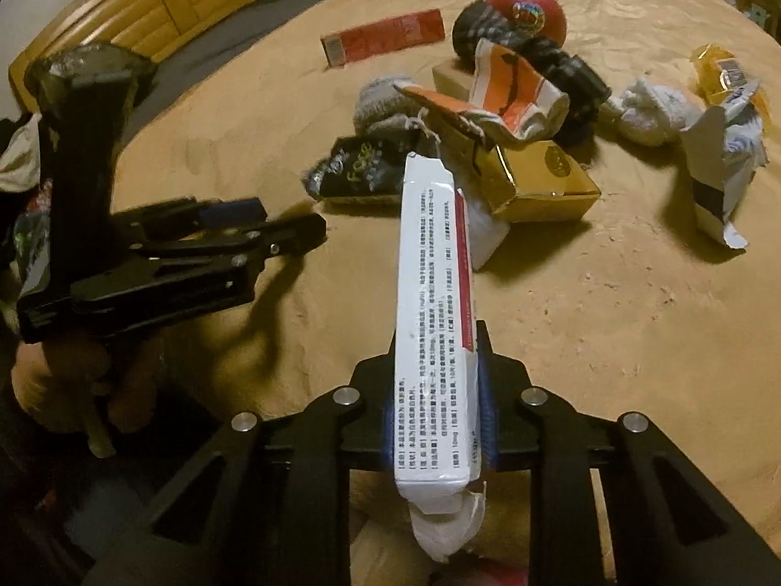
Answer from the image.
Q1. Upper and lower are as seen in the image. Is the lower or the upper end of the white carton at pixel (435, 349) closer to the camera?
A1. The lower end

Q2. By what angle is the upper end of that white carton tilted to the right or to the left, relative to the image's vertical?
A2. 0 deg

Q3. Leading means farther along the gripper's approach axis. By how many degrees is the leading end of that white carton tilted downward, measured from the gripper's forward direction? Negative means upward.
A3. -41

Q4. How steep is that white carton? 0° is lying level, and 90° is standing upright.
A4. 2 deg

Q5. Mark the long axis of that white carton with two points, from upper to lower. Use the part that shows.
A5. (436, 153) and (436, 541)

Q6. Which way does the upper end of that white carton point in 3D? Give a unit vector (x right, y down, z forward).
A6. (0.07, -0.90, 0.43)

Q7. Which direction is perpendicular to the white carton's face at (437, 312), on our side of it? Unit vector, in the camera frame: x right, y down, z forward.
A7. (-0.10, -0.43, -0.90)

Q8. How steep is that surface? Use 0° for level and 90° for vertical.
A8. 10 deg

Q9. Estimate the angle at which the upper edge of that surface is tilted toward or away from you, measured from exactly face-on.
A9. 22 deg away from me

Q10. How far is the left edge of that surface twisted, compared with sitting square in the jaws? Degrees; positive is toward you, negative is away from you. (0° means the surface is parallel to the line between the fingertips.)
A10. 2

